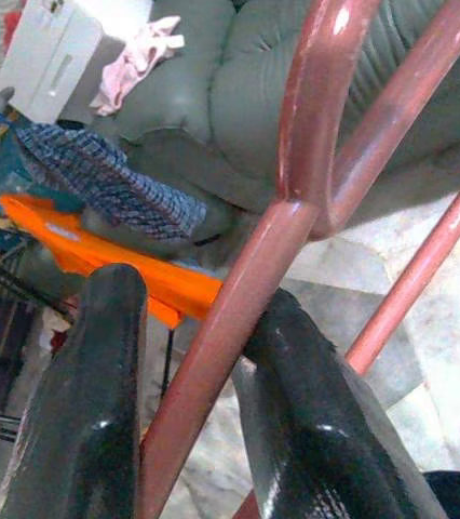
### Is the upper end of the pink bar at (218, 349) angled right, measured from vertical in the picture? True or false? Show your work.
Ends: upper (297, 198); lower (130, 512)
Result: true

